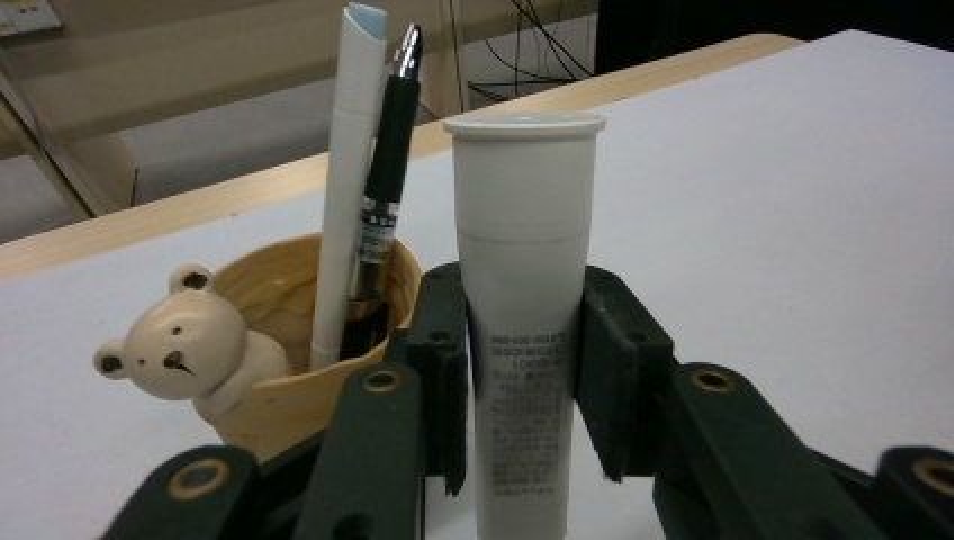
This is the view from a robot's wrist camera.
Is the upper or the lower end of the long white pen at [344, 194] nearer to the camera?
the upper end
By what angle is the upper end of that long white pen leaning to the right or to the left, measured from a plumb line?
25° to the right
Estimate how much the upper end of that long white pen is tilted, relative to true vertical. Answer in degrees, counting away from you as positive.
16
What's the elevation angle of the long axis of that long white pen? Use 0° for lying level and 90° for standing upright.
61°
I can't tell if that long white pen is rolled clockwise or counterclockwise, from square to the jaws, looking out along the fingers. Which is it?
clockwise
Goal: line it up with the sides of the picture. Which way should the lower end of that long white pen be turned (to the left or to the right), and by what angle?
turn it 7° to the right
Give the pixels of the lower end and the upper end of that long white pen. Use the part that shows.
[322, 368] and [368, 7]
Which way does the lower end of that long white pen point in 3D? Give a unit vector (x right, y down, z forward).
[-0.21, 0.93, 0.31]
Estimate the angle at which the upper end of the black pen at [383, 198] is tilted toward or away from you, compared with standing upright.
19° away from me
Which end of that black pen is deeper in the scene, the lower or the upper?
the lower end
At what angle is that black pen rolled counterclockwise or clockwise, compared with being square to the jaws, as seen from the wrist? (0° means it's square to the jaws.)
13° clockwise
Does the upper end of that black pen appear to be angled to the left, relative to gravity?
no
